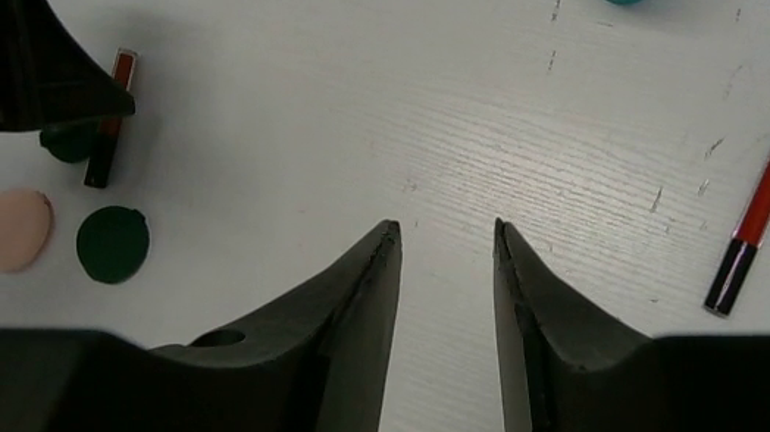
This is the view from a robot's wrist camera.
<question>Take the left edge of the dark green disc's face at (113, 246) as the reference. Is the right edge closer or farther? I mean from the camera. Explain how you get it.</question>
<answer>Normal (right, down, forward): [-0.29, -0.12, -0.95]
Result: Closer</answer>
